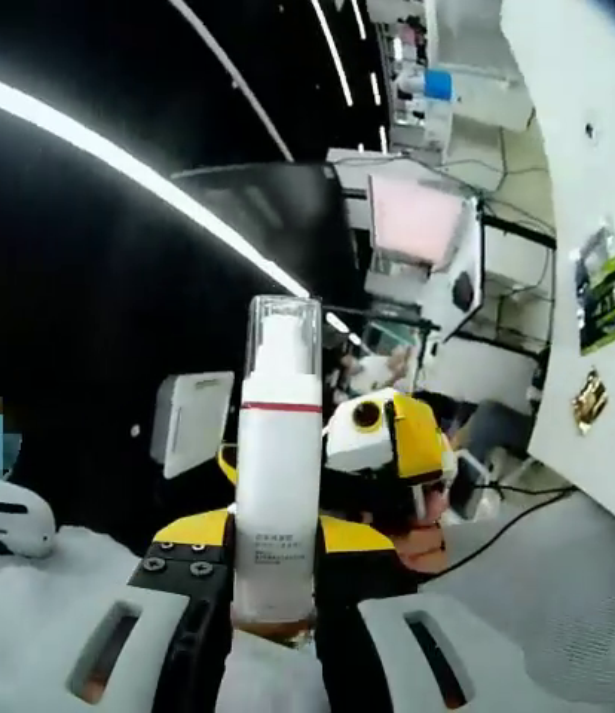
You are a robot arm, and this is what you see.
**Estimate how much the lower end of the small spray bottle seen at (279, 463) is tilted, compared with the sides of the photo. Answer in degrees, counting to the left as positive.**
2

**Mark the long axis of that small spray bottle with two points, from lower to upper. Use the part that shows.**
(271, 627) and (285, 296)

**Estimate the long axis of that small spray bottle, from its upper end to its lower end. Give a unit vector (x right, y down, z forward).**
(-0.01, 0.96, -0.29)

